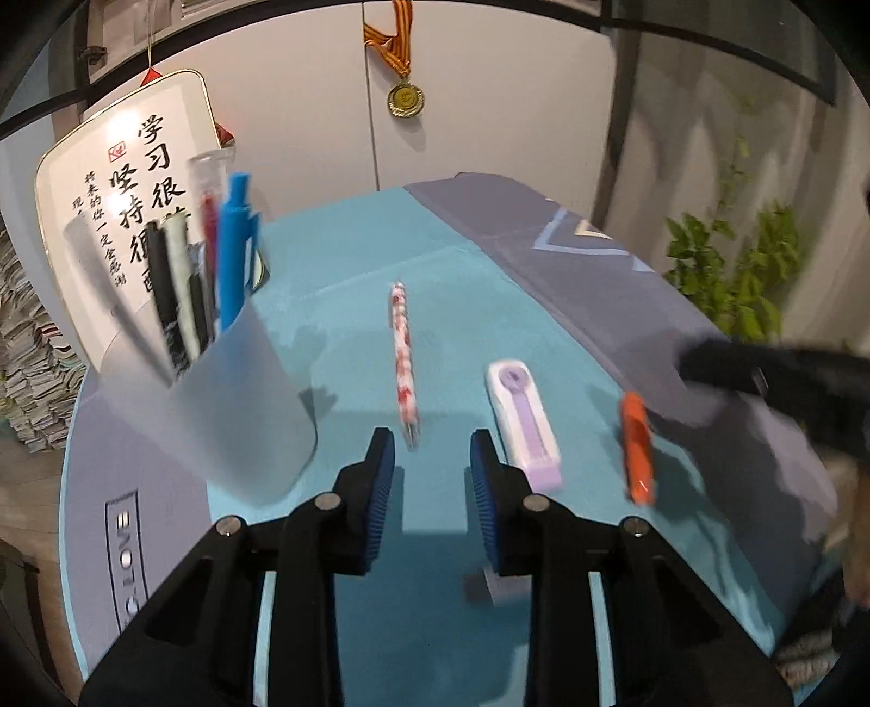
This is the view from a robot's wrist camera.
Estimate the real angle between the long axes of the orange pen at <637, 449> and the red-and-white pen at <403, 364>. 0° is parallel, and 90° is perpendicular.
19 degrees

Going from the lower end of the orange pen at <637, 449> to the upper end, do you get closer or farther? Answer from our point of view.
farther

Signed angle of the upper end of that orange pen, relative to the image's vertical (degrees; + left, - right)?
7

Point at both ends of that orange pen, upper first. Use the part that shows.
<628, 391> and <642, 507>

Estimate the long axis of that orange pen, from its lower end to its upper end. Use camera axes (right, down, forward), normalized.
(0.19, -0.73, 0.66)

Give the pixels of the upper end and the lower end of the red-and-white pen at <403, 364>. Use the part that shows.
<396, 281> and <412, 447>

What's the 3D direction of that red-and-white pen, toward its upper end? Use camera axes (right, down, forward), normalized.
(-0.14, -0.75, 0.65)

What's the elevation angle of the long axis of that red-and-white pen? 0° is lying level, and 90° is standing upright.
1 degree

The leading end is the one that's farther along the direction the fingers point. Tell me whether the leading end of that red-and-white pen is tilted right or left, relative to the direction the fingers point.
left

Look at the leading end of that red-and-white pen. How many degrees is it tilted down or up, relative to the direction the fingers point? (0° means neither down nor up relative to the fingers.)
34 degrees up

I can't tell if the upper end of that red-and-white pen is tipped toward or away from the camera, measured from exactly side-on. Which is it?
away from the camera

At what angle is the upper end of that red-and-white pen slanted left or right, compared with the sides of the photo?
6 degrees left

